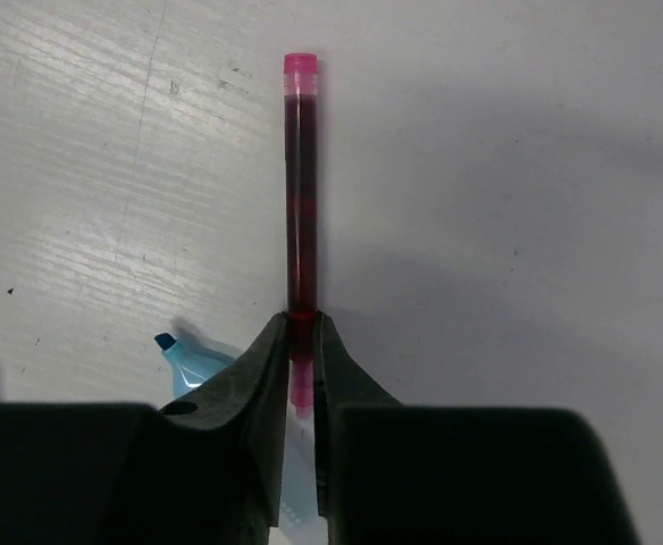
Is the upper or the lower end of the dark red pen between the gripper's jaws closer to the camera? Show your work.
Ends: upper <302, 53>; lower <301, 416>
Axis, lower to upper (right, down, forward): (0.02, -0.96, -0.28)
Result: Upper
